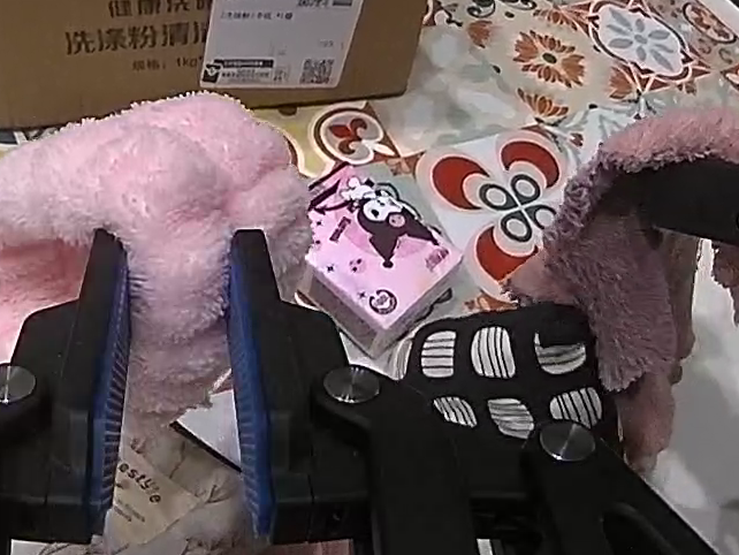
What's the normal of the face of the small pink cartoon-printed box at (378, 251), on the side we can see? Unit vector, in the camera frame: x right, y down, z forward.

[0.17, -0.52, -0.83]

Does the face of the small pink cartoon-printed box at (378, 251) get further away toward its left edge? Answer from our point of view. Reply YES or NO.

NO

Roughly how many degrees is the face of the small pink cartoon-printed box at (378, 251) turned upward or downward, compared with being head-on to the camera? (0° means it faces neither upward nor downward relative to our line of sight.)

Up by 34°.

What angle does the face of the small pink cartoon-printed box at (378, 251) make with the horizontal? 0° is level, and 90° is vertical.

3°.

